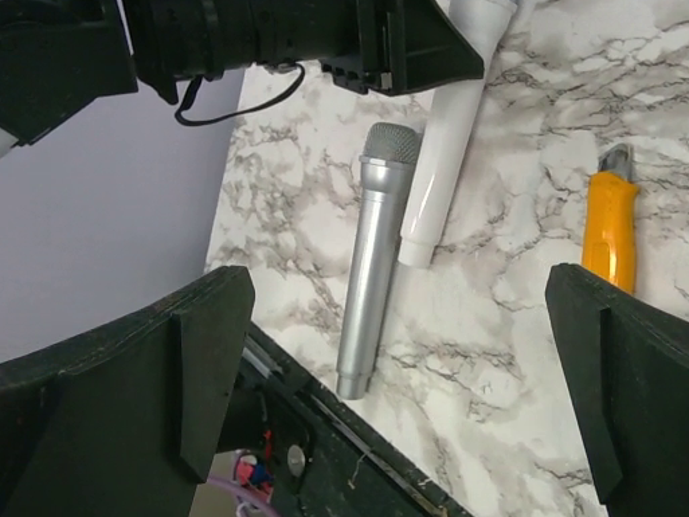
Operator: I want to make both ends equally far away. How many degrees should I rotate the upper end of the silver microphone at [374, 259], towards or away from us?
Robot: Turn it away from us by 16°.
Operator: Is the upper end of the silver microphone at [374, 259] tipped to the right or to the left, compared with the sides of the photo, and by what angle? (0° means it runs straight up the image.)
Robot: To the right by 9°.
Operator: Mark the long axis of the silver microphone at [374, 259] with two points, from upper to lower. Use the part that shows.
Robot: [396, 124] and [352, 400]
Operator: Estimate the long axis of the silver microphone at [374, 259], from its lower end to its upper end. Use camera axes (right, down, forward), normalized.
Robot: [0.14, -0.96, -0.26]
